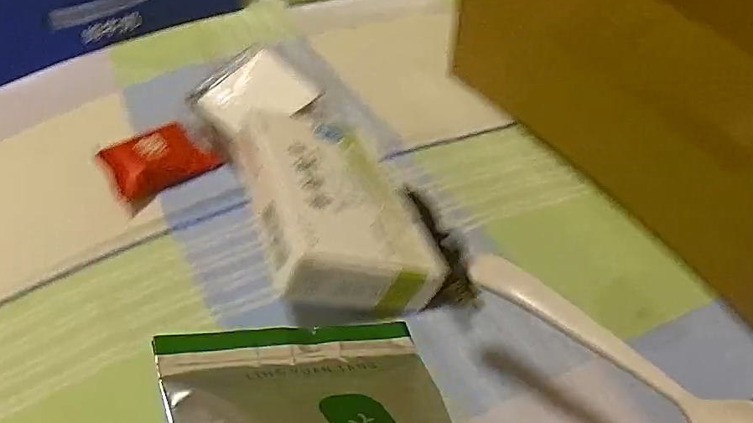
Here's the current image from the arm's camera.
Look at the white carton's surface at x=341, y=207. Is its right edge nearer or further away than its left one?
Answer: further away
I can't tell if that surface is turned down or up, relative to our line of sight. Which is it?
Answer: up
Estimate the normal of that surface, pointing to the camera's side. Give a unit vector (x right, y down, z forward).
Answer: x=0.43, y=-0.76, z=-0.49
